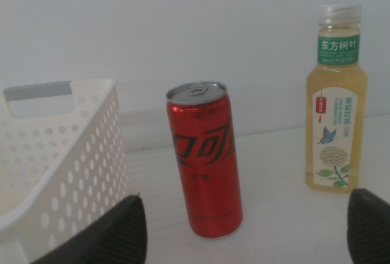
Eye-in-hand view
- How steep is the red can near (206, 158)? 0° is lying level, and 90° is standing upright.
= 85 degrees
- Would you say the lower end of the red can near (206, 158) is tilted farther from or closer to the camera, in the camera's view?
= farther from the camera
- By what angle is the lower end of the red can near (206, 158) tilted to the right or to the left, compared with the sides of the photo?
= 9 degrees to the right
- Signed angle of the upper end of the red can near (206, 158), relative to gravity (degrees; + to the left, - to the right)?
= 1
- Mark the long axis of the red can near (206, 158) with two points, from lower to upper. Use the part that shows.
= (218, 237) and (194, 82)
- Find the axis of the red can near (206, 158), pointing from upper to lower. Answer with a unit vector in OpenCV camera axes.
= (0.14, 0.86, 0.49)
